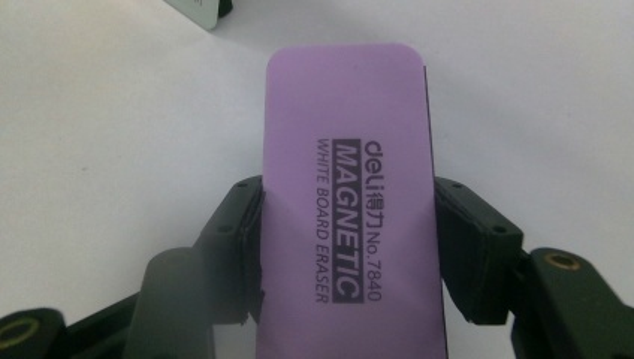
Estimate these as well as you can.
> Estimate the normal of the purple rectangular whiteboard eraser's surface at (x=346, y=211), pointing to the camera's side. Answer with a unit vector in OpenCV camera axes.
x=-0.07, y=-0.18, z=-0.98
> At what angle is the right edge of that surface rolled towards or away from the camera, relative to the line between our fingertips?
Towards by 5 deg.
